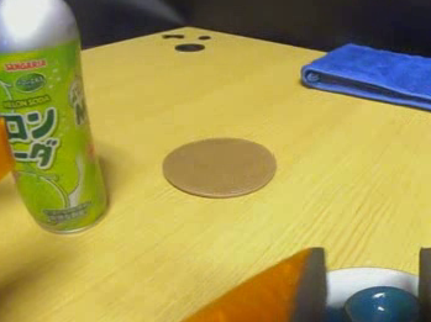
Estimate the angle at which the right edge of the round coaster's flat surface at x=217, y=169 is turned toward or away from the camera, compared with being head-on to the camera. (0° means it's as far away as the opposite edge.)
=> toward the camera by 5°
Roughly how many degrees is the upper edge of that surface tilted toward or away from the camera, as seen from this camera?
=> away from the camera by 57°
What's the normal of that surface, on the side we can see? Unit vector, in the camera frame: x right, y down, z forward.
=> x=-0.04, y=-0.85, z=-0.52
